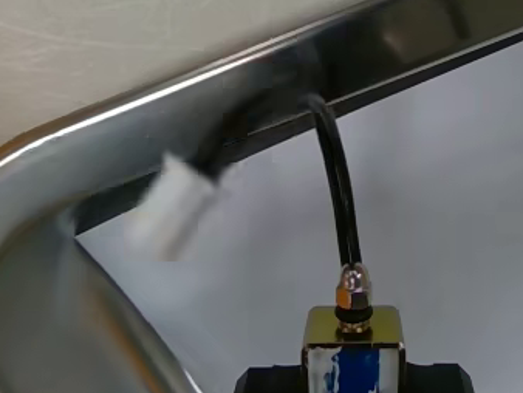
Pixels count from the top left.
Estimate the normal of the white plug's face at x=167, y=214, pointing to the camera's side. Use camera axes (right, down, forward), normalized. x=0.00, y=0.48, z=-0.88
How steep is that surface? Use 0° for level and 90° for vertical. 5 degrees
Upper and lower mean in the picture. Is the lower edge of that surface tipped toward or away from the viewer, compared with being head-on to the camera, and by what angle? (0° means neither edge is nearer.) 30 degrees away
